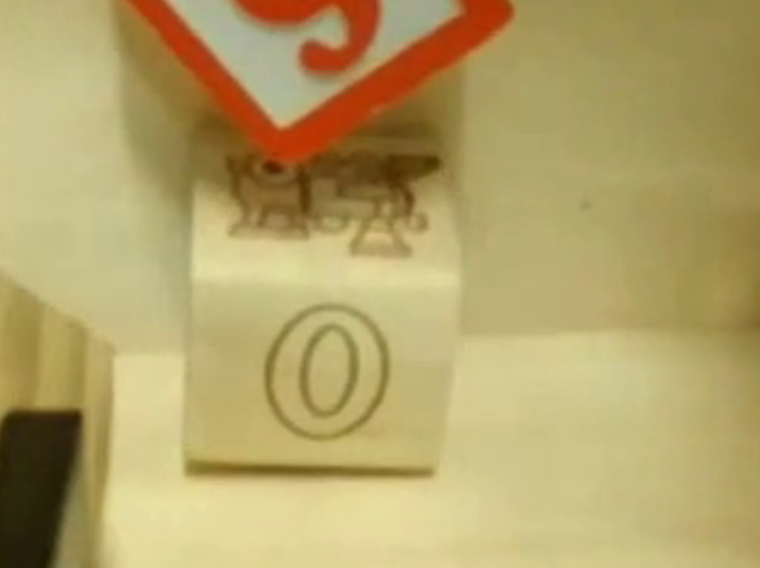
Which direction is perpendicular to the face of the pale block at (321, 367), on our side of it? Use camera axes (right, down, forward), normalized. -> (0.06, 0.61, -0.79)
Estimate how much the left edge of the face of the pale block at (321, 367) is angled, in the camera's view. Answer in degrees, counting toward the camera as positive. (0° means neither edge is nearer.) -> 3
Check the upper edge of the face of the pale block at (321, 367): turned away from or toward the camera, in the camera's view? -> toward the camera
